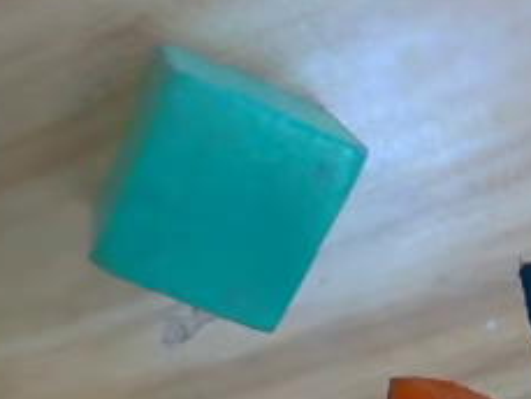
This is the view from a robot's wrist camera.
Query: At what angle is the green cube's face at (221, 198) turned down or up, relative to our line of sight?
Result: 15 degrees down
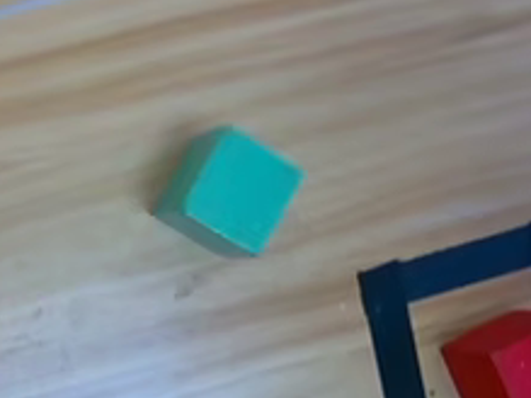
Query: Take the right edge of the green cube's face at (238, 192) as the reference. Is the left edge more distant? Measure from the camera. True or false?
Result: false
